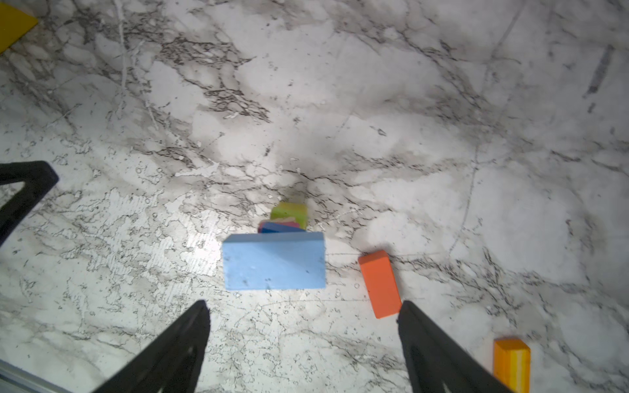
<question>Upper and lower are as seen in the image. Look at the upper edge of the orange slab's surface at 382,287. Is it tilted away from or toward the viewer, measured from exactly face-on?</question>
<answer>toward the viewer</answer>
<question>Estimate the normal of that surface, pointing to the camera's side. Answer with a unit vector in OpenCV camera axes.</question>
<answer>(-0.01, 0.18, -0.98)</answer>
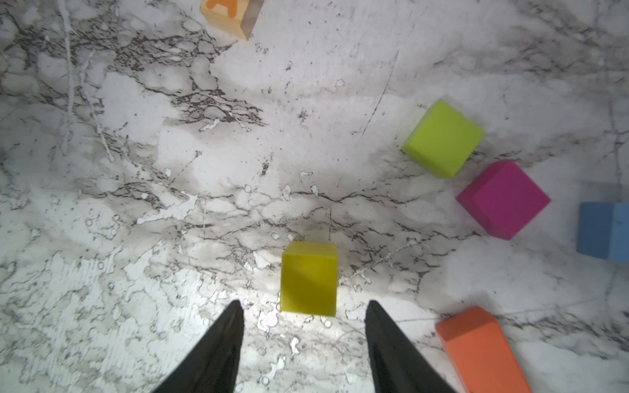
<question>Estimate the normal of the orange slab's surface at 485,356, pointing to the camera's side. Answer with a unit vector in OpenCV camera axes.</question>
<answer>(-0.08, 0.02, -1.00)</answer>
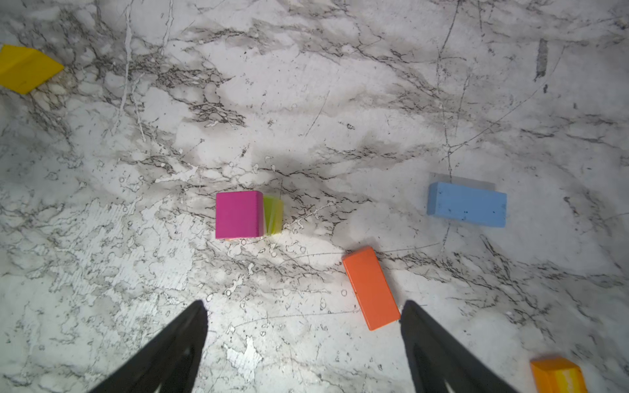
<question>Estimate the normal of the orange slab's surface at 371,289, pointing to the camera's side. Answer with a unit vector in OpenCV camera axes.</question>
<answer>(-0.04, -0.12, -0.99)</answer>
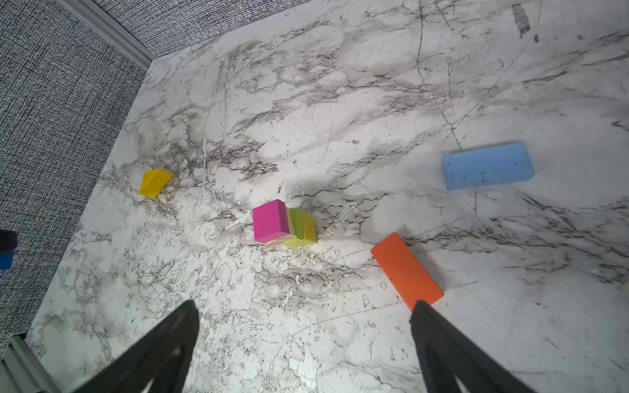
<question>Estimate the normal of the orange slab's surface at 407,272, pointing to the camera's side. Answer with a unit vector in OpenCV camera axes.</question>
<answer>(-0.40, -0.30, -0.87)</answer>
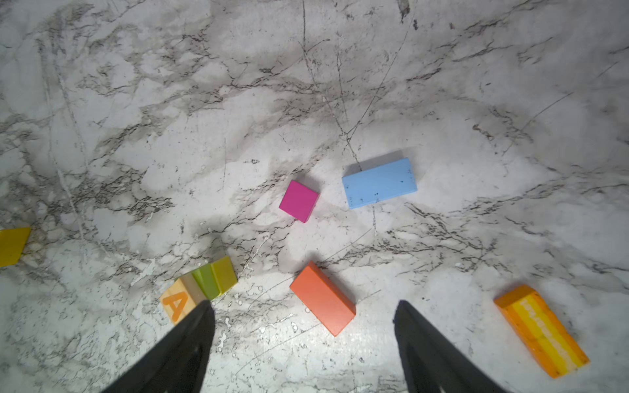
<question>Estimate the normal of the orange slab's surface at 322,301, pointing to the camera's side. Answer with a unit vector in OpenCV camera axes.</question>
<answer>(-0.19, 0.02, -0.98)</answer>
